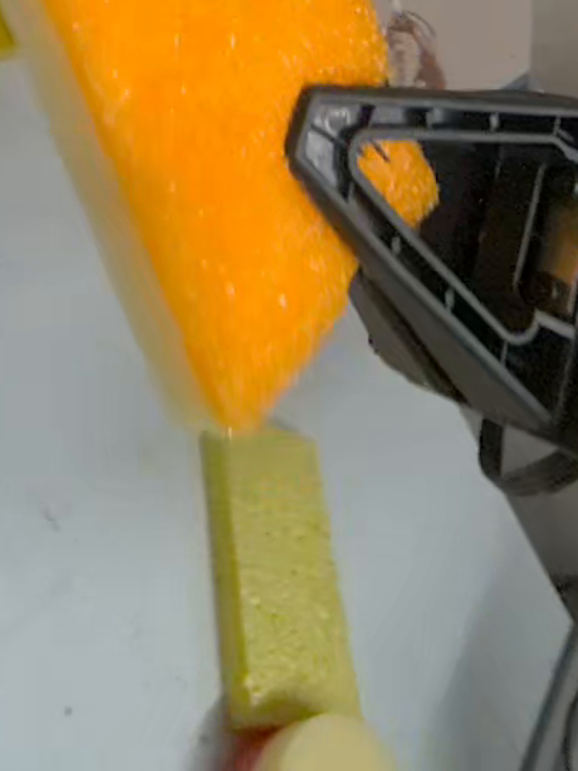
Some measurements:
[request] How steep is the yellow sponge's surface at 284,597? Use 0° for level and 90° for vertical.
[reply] 2 degrees.
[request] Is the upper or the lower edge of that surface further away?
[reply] The upper edge.
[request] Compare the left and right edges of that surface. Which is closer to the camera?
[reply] The left edge.
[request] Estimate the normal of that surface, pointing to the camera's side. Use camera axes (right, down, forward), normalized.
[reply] (0.72, -0.38, -0.57)
